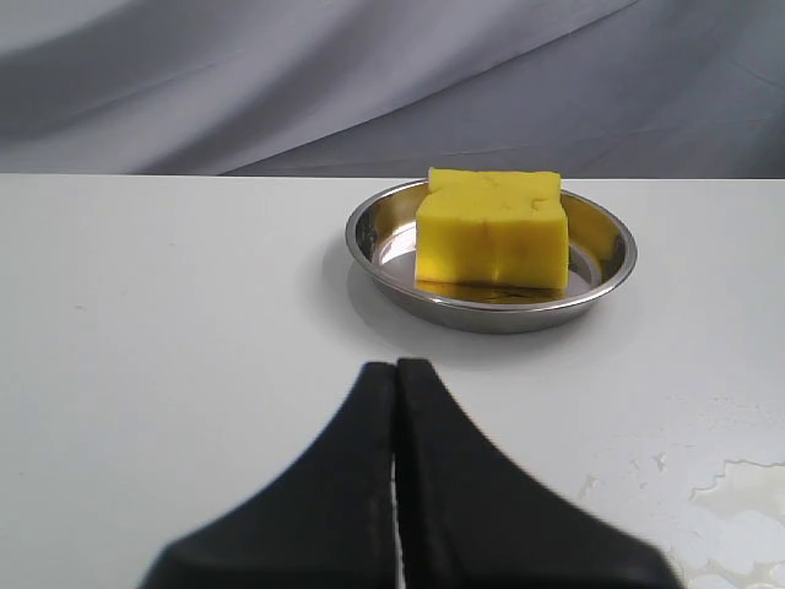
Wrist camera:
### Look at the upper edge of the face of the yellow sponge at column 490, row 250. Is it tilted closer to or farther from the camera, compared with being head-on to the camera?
closer to the camera

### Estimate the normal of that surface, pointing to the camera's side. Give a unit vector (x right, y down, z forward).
(-0.18, 0.54, -0.82)

